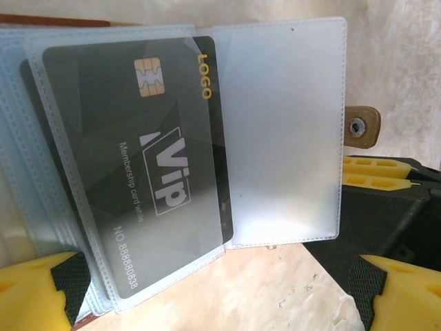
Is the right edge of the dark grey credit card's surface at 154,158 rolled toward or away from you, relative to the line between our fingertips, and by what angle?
Away from me by 39°
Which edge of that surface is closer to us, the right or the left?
The left edge
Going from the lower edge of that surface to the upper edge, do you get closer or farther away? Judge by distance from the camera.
Closer
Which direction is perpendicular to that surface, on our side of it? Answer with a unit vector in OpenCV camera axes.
x=0.64, y=0.19, z=-0.74
